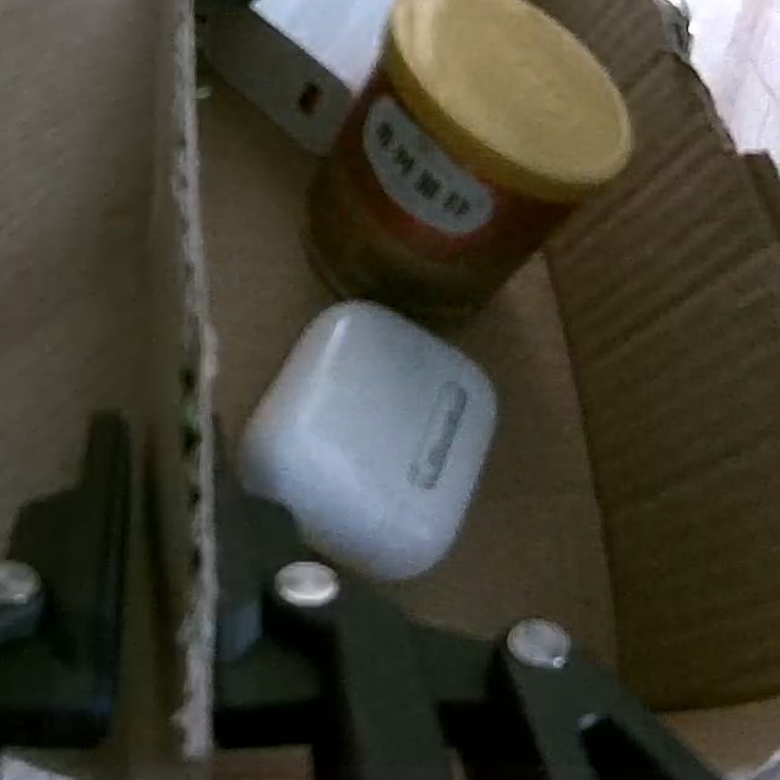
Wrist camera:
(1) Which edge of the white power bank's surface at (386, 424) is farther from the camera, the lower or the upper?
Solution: the upper edge
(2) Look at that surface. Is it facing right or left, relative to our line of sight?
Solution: right
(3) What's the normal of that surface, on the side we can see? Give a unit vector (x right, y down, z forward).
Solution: x=0.41, y=-0.46, z=-0.79
